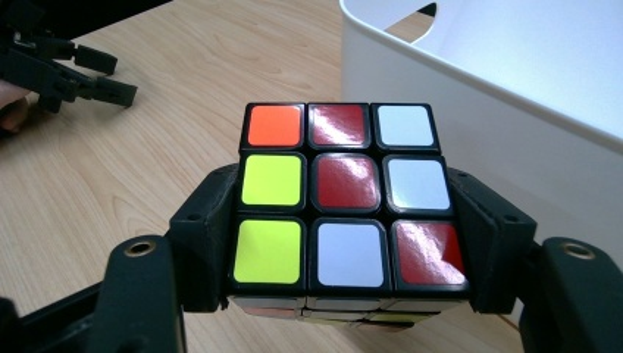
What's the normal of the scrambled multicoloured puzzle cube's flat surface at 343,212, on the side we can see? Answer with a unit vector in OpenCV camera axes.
(0.00, -0.49, -0.87)
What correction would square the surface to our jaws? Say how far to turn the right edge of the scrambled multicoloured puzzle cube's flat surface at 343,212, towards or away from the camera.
turn it 1 degree away from the camera
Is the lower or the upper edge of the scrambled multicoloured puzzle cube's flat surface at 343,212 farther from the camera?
upper
